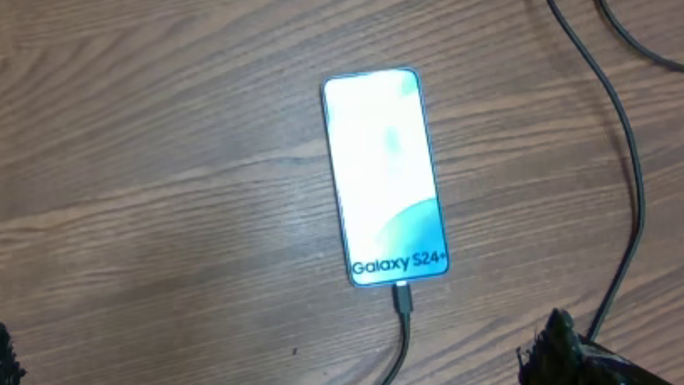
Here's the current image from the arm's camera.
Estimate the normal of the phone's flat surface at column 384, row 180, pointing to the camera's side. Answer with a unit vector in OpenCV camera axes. (0.14, -0.07, -0.99)
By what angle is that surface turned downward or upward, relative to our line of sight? upward by 5 degrees
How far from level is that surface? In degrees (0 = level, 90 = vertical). 2 degrees
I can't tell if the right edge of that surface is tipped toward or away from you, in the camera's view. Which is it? away from me
